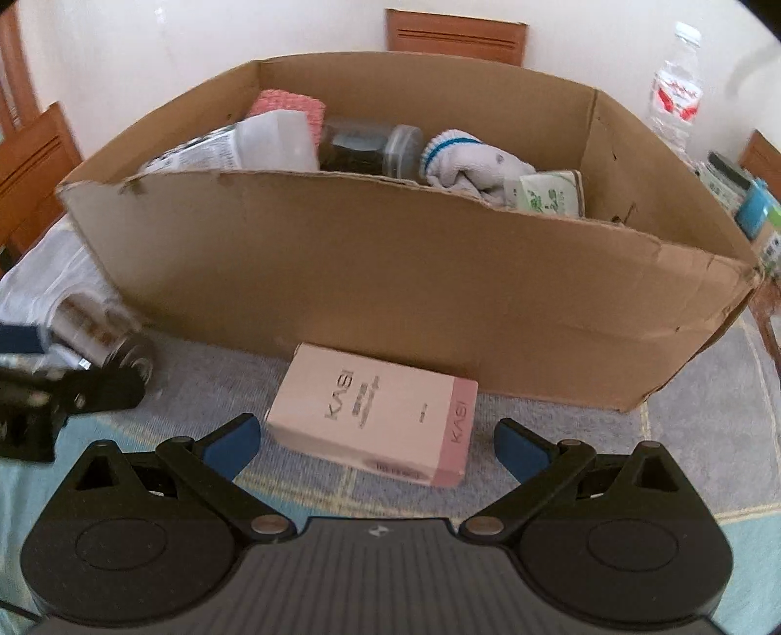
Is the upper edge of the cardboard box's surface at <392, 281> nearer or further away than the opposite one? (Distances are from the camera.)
nearer

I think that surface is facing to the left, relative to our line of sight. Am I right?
yes

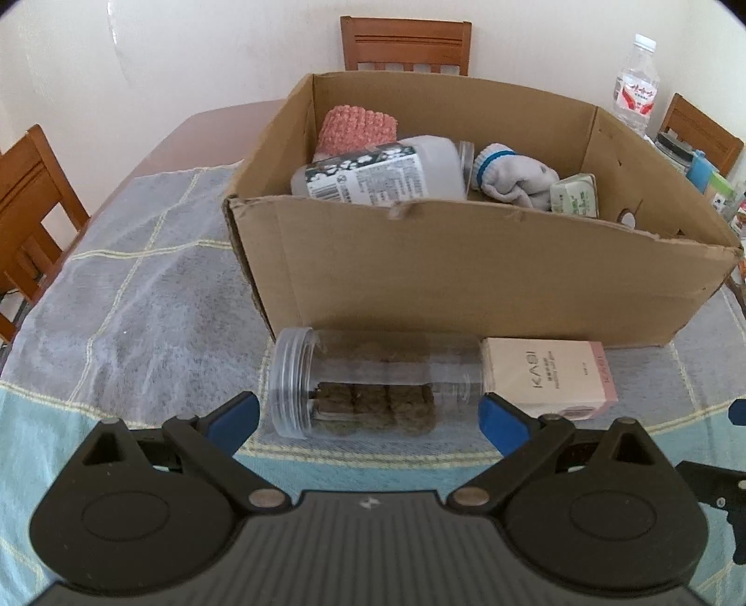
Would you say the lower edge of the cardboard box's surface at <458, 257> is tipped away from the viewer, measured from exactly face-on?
yes

